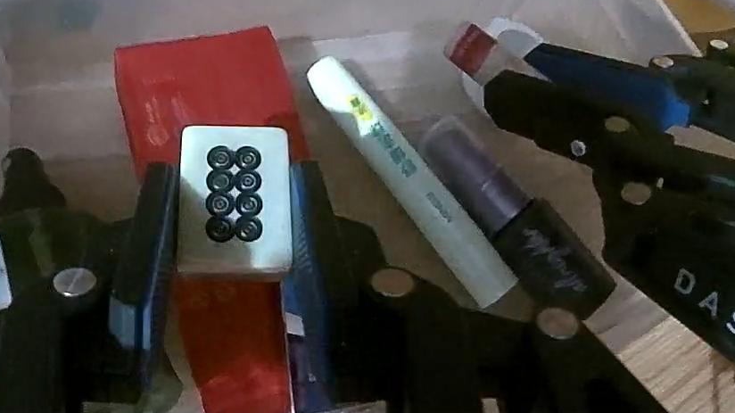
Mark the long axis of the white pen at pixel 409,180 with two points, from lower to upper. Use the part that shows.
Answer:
500,298 and 316,62
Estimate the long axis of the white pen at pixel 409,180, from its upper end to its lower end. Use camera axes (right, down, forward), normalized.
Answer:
(0.59, 0.79, -0.16)
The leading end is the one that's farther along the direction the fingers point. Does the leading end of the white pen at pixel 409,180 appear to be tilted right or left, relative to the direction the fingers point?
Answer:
Left.
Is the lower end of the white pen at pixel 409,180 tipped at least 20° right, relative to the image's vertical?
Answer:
Yep.
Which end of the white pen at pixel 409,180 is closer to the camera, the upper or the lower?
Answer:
Lower.
